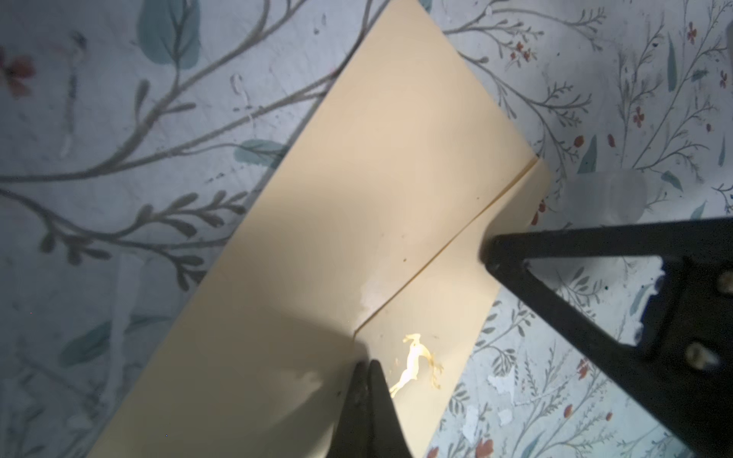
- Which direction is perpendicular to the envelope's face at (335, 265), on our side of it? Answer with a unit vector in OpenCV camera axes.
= [0.37, 0.07, -0.93]
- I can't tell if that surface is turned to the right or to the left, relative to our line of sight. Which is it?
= Right
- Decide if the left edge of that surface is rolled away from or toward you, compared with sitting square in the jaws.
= Toward
